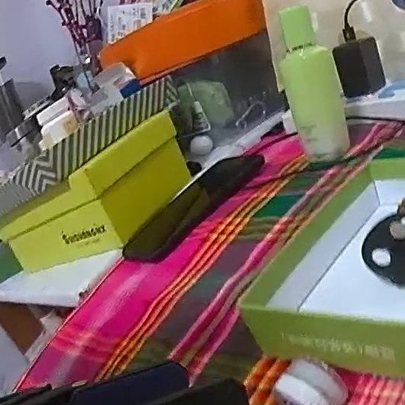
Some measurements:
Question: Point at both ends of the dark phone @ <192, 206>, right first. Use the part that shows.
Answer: <258, 151> and <130, 265>

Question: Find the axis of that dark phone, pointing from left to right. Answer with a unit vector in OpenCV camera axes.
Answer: x=0.69, y=-0.58, z=0.43

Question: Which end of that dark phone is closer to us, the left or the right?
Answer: Left

